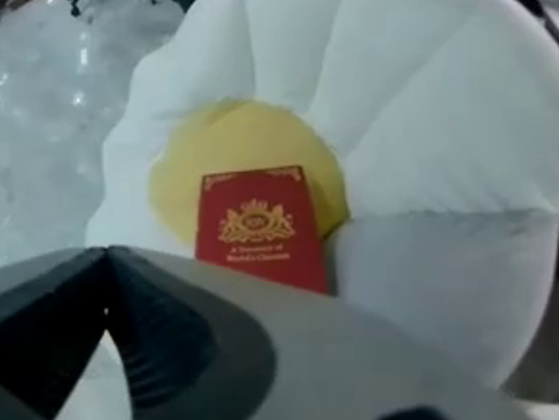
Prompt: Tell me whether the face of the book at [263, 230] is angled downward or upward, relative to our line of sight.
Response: upward

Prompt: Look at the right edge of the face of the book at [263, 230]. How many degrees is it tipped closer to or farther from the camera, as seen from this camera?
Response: closer to the camera by 5°

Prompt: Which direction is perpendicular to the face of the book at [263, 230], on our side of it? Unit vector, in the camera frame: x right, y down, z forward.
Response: x=-0.04, y=-0.54, z=-0.84

